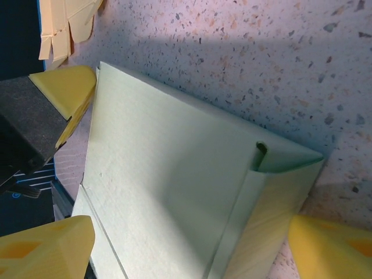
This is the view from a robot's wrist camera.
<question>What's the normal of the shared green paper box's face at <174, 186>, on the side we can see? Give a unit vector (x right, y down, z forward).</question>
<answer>(-0.77, -0.01, -0.64)</answer>
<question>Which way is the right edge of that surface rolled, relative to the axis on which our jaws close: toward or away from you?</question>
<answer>Toward</answer>
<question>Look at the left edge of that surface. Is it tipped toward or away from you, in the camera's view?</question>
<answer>Away</answer>
